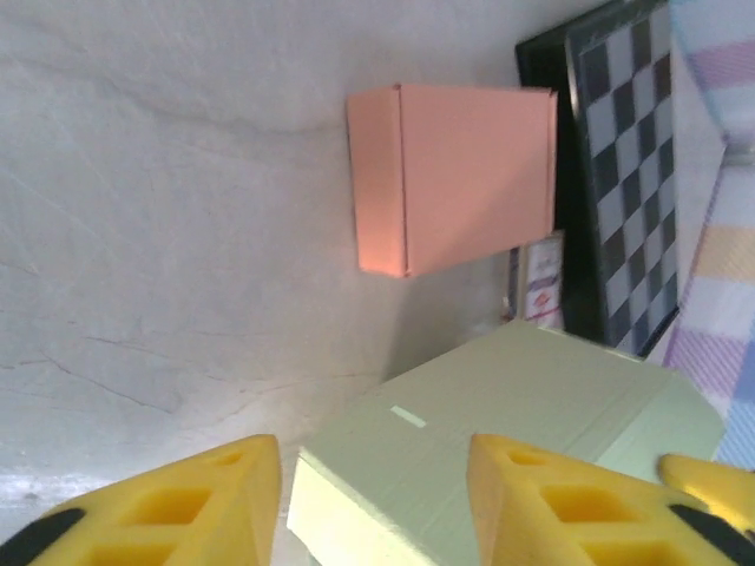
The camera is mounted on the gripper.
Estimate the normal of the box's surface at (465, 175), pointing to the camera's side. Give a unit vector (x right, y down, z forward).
x=0.64, y=0.16, z=-0.75

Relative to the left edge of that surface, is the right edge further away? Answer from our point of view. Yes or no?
Yes.

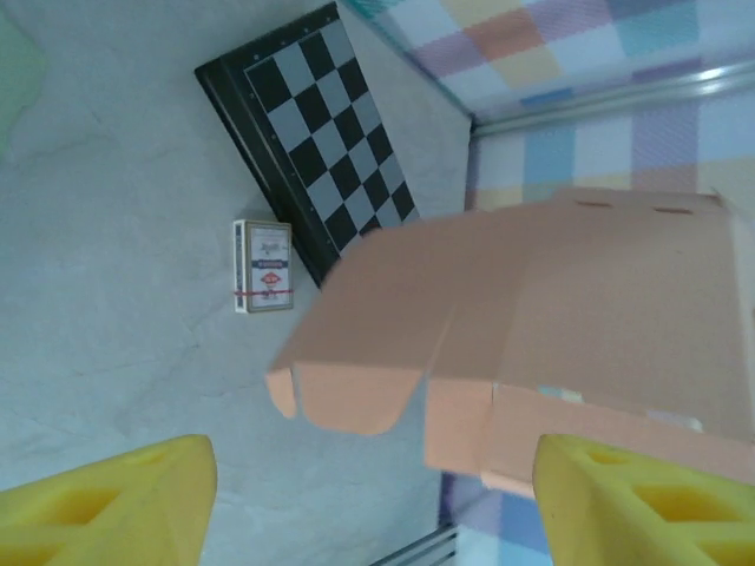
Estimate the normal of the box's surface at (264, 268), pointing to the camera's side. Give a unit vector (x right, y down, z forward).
x=0.78, y=0.01, z=-0.63

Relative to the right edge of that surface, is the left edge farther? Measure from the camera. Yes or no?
No.

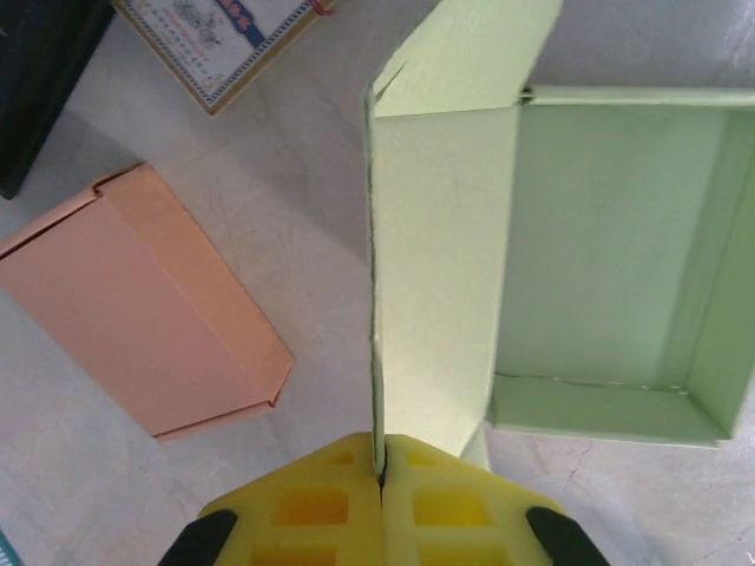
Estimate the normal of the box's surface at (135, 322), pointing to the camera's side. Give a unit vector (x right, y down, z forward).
x=-0.14, y=0.52, z=-0.84

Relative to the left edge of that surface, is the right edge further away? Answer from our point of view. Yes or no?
No.

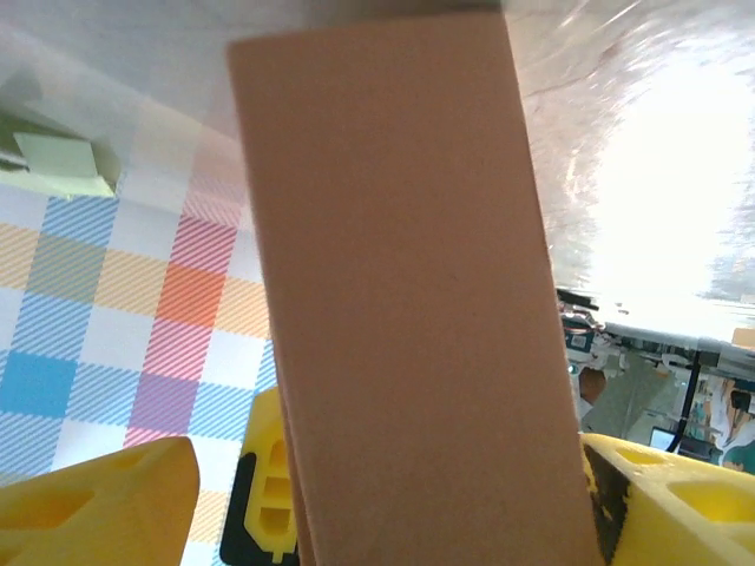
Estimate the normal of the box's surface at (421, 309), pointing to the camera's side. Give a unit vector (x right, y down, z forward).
x=0.02, y=0.01, z=-1.00

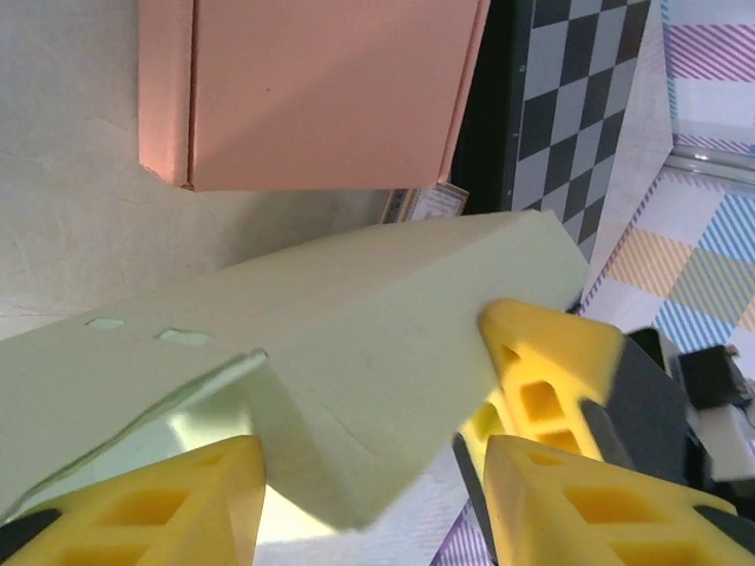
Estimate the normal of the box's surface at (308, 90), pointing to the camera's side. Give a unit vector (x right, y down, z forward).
x=0.68, y=0.39, z=-0.63

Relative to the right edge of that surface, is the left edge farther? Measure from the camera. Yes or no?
No.

